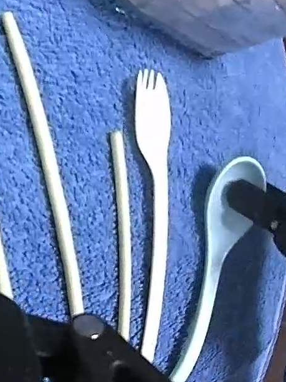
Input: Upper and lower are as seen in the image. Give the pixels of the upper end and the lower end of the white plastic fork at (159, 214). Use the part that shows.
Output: (146, 69) and (148, 359)
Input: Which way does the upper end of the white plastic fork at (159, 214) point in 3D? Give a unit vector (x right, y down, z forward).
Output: [-0.07, -0.99, -0.09]
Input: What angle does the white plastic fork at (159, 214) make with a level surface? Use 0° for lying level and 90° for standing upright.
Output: 1°
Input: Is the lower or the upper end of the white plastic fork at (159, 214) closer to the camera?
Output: upper
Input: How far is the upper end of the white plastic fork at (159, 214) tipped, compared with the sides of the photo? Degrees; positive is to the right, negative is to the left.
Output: 0
